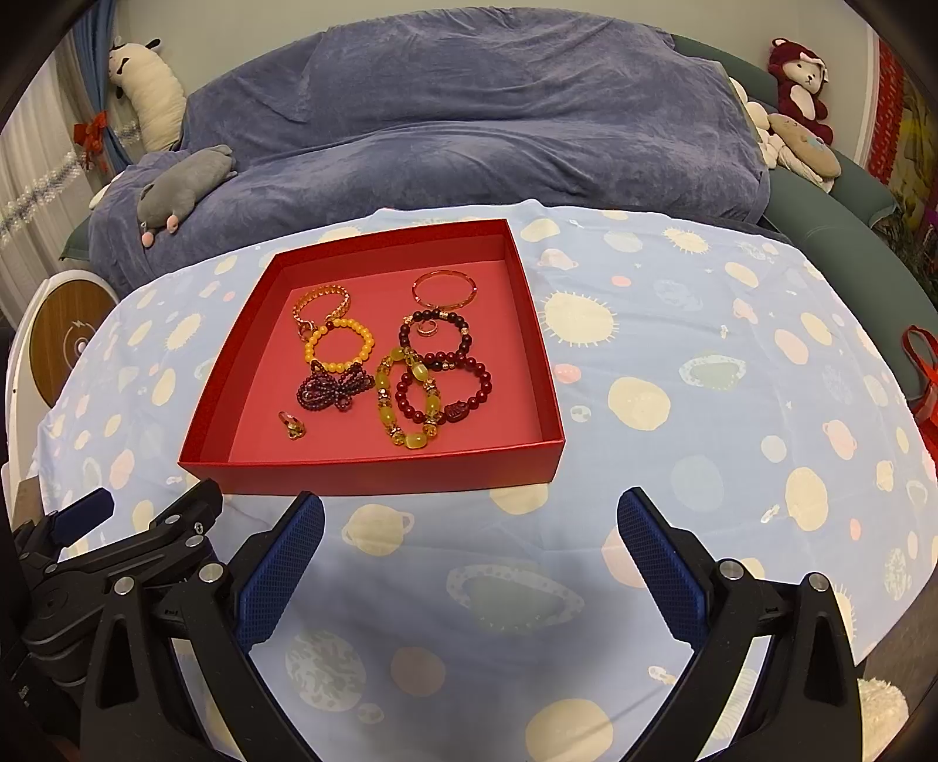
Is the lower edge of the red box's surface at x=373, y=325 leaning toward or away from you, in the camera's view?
Toward
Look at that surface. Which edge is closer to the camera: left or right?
Right
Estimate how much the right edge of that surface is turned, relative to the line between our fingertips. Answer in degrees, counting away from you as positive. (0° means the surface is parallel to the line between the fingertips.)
-4
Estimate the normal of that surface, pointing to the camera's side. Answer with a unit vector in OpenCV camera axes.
(-0.08, -0.62, -0.78)
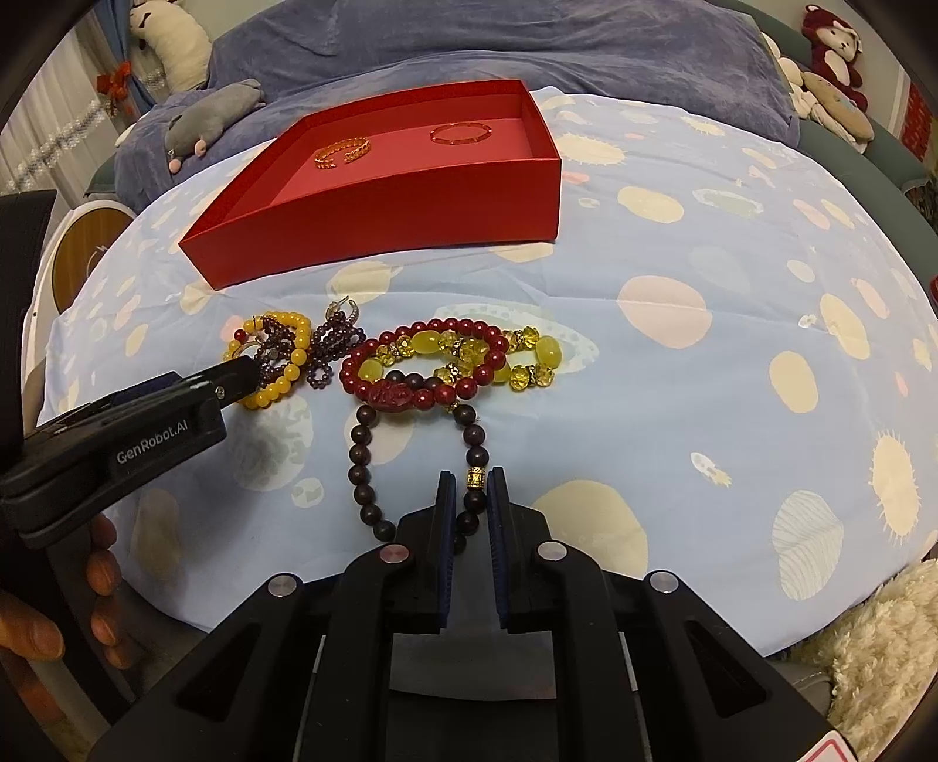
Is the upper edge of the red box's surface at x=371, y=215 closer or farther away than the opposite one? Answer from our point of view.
Closer
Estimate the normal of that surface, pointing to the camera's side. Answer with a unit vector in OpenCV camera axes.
(-0.03, 0.86, -0.51)
